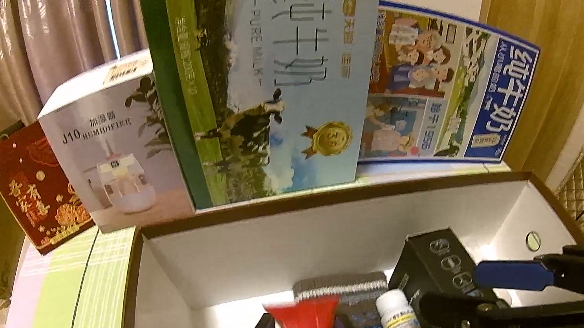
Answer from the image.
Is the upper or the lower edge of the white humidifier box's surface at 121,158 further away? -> lower
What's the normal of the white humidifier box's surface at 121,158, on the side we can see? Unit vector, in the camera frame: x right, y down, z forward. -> x=0.20, y=0.59, z=-0.78
